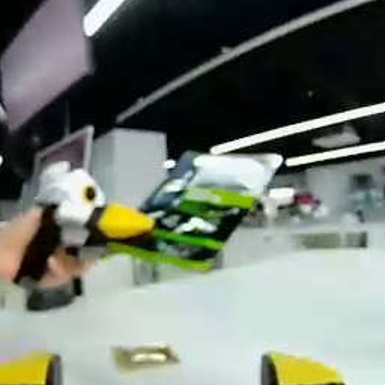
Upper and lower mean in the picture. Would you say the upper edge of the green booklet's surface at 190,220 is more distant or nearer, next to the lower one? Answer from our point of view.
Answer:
More distant.
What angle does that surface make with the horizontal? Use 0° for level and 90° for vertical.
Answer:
55 deg.
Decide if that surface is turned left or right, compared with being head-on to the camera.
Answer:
Left.
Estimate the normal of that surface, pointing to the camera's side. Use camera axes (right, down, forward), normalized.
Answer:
[-0.30, -0.62, -0.72]
